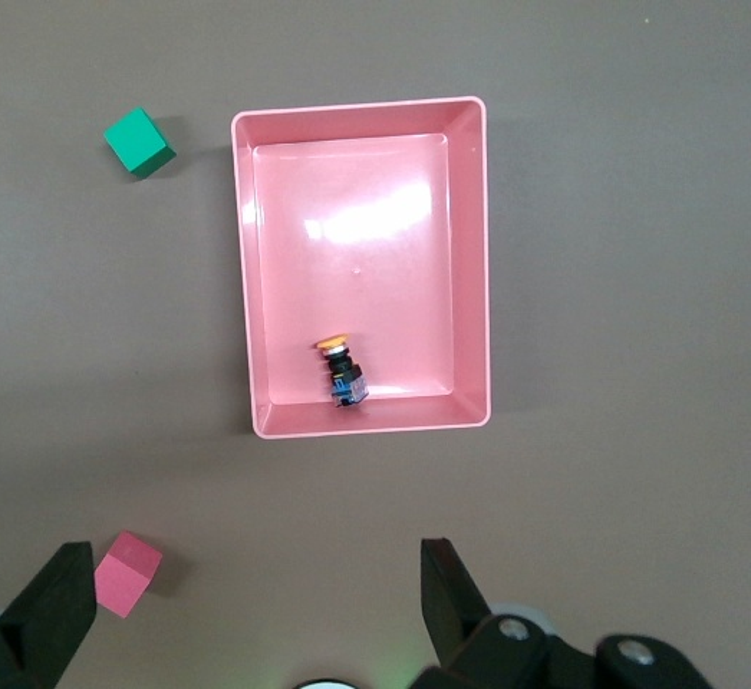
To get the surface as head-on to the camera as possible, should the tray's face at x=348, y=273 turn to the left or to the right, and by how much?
turn it 4 degrees to the left
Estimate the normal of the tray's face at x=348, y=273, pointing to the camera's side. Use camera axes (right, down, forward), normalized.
x=0.11, y=0.14, z=-0.98
